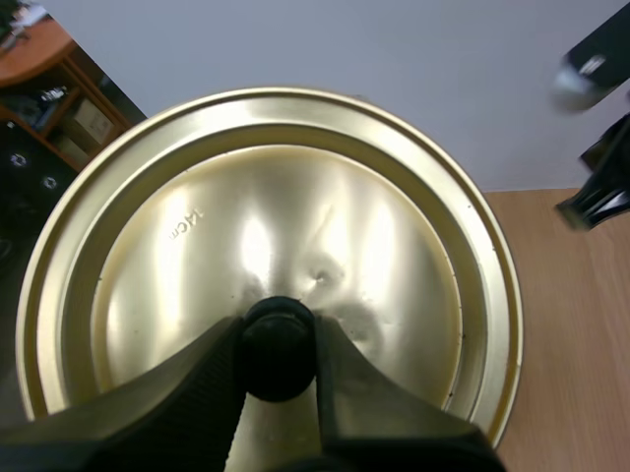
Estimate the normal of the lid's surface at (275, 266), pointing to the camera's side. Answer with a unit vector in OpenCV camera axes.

(0.02, -0.07, -1.00)

